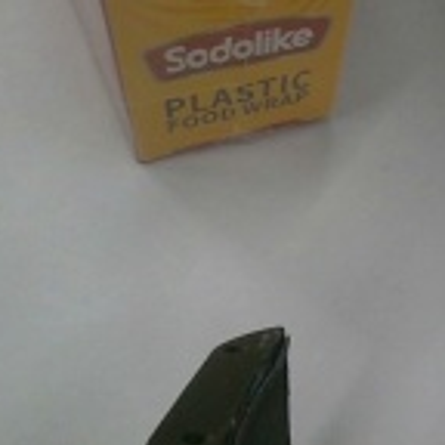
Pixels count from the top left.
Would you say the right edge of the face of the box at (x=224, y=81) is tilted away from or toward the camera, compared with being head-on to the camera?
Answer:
Away
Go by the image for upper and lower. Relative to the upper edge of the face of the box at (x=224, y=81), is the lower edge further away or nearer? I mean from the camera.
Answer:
Further away
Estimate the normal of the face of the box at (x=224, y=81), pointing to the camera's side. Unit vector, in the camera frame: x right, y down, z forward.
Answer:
x=0.31, y=0.81, z=-0.50
